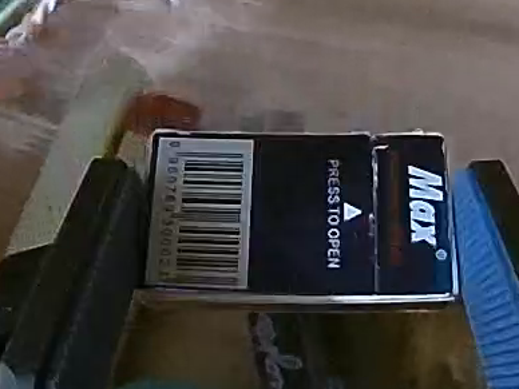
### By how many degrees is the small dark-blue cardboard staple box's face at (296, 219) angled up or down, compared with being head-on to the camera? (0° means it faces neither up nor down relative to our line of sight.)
17° up.

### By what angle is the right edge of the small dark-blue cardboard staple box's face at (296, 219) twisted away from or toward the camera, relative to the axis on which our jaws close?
0°.

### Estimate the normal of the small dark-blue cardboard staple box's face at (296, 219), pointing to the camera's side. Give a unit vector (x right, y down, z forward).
x=-0.03, y=-0.32, z=-0.95

